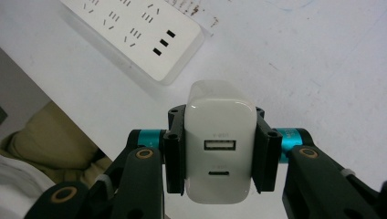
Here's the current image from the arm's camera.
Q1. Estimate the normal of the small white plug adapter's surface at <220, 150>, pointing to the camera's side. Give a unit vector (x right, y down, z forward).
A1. [0.00, 0.28, -0.96]

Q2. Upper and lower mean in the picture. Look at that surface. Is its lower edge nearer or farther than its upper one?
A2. farther

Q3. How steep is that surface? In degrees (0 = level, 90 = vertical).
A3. 22°

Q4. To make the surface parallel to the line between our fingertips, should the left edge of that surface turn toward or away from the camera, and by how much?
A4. 0°

